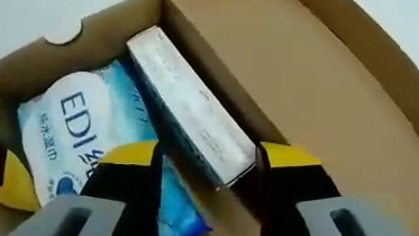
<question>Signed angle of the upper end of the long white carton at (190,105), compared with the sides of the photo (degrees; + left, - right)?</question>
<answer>36</answer>
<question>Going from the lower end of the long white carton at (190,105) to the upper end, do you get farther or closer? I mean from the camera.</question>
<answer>farther</answer>
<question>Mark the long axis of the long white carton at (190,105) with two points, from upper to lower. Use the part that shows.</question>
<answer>(140,32) and (243,175)</answer>
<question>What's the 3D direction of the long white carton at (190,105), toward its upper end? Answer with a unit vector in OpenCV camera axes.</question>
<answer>(-0.58, -0.78, 0.24)</answer>
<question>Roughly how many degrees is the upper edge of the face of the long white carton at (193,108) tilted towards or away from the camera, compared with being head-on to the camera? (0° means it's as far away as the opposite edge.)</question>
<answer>21° away from the camera</answer>
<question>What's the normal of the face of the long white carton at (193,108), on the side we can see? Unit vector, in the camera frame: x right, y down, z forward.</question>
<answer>(0.04, -0.32, -0.95)</answer>
